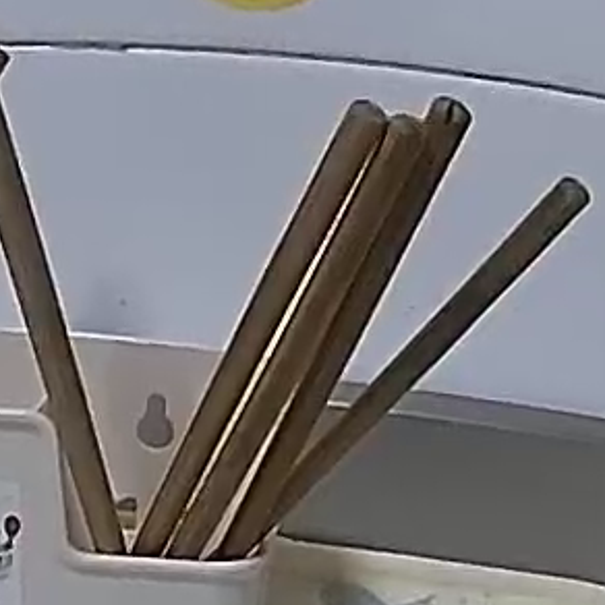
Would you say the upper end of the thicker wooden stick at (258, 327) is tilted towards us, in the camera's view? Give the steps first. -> Ends: upper (372, 102); lower (142, 553)
Axis, lower to upper (right, down, forward): [0.38, -0.71, -0.59]
Result: yes
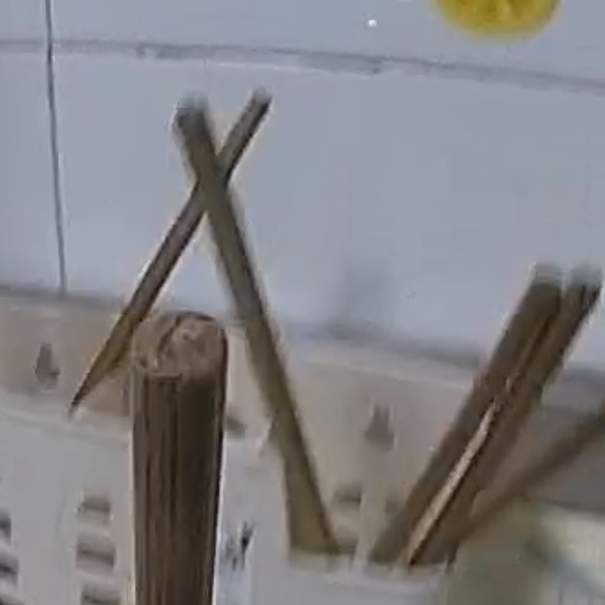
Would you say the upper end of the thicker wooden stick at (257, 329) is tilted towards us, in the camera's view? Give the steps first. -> Ends: upper (185, 102); lower (324, 558)
Axis, lower to upper (right, down, forward): [-0.23, -0.85, -0.48]
Result: yes
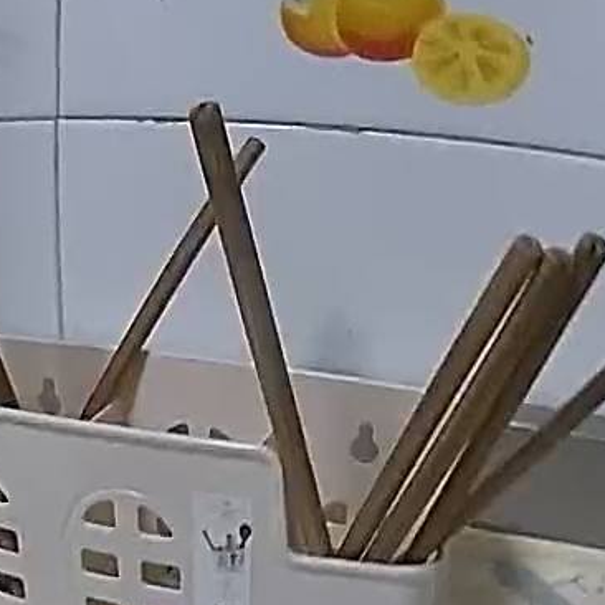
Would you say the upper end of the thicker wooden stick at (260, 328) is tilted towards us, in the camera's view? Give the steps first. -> Ends: upper (201, 102); lower (318, 556)
Axis, lower to upper (right, down, forward): [-0.21, -0.89, -0.40]
Result: yes
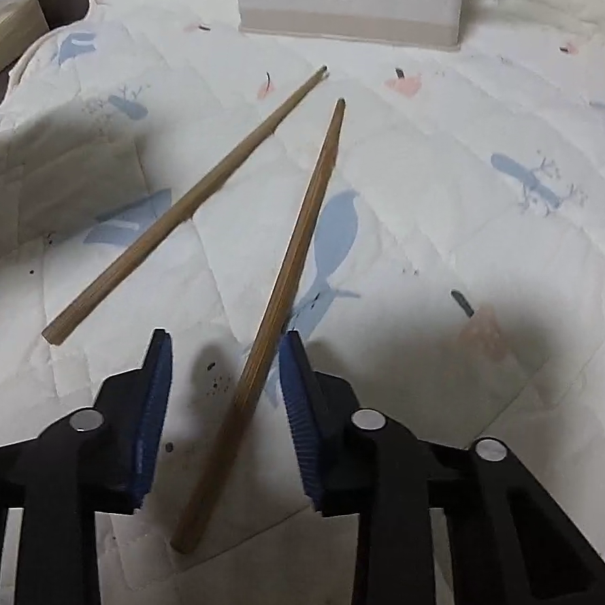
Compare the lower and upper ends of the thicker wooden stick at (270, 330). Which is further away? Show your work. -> Ends: lower (180, 552); upper (343, 100)
Axis, upper to lower (right, down, forward): [-0.25, 0.82, -0.51]
Result: the upper end
